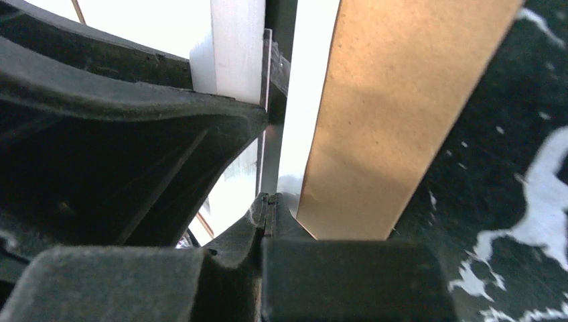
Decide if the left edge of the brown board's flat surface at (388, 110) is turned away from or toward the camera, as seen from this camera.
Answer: away
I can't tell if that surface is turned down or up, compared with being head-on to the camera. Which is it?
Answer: down
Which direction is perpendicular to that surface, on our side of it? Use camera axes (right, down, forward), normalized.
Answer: x=-0.70, y=0.44, z=-0.56
